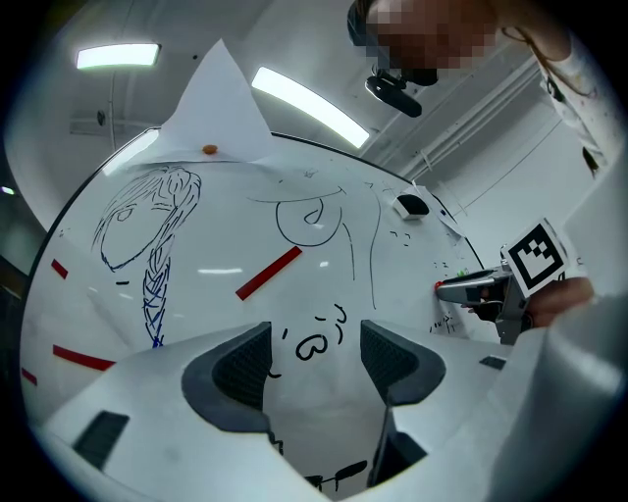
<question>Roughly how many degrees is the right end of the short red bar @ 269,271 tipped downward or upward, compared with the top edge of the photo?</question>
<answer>upward by 38 degrees</answer>
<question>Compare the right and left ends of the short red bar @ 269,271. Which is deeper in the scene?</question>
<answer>the right end</answer>
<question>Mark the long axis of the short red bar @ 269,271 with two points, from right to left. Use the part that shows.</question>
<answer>299,248 and 238,296</answer>
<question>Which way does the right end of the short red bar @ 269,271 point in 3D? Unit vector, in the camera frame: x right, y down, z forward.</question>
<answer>x=0.60, y=-0.53, z=0.60</answer>
